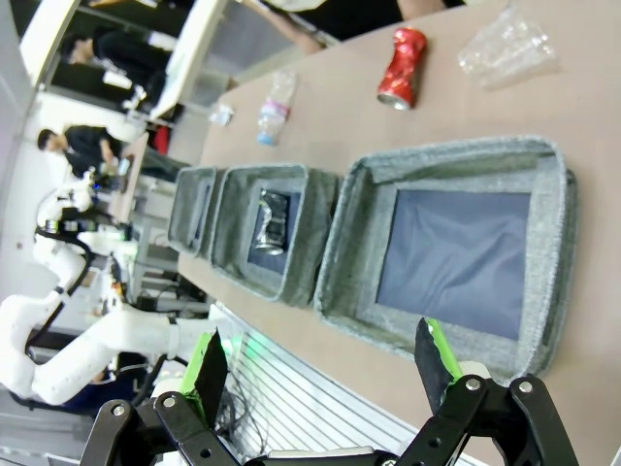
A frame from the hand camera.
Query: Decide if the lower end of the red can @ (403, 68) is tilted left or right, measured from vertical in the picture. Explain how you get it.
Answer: Ends: lower (392, 107); upper (414, 28)
Result: Left
